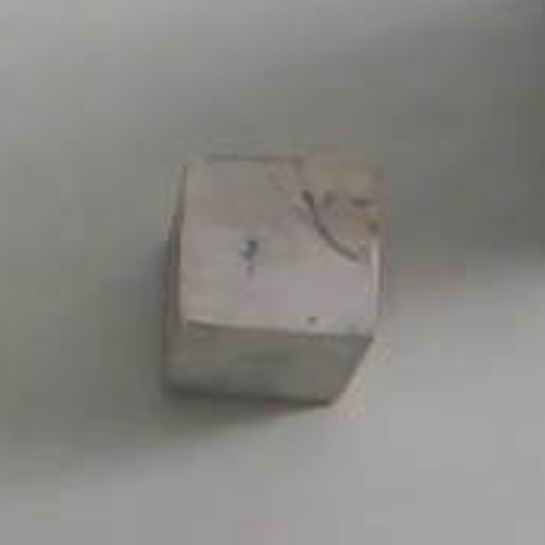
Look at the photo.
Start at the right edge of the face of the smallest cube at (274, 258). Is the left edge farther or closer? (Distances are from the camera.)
Closer.

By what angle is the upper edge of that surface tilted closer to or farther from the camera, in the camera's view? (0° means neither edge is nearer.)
Farther by 25 degrees.

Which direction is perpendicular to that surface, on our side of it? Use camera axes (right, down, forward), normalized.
x=0.14, y=-0.42, z=-0.90

